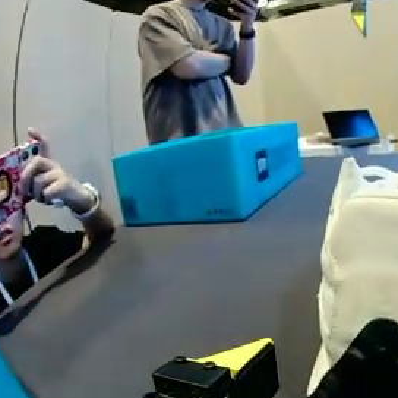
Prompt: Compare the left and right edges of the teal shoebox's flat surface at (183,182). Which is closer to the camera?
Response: right

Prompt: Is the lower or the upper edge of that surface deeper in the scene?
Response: lower

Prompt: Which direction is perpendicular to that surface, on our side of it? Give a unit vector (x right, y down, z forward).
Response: x=-0.54, y=0.30, z=-0.79

